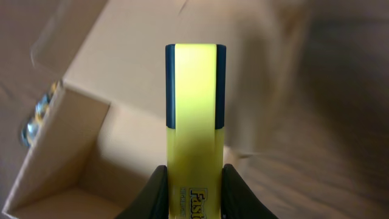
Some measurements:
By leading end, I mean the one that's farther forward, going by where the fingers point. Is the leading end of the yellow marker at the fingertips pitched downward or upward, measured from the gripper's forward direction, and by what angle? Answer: 72 deg upward
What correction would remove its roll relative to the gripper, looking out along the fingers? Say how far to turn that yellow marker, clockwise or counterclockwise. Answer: Turn it 1 deg clockwise
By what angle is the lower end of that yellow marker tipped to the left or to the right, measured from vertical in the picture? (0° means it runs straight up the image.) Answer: 1 deg to the right
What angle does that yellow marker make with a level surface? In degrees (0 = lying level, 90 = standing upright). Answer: 13 deg
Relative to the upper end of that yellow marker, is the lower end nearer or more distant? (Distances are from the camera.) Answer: More distant
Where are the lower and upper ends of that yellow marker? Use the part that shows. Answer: (x=195, y=218) and (x=193, y=43)
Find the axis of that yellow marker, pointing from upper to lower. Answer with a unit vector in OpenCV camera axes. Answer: [0.01, 0.99, 0.11]
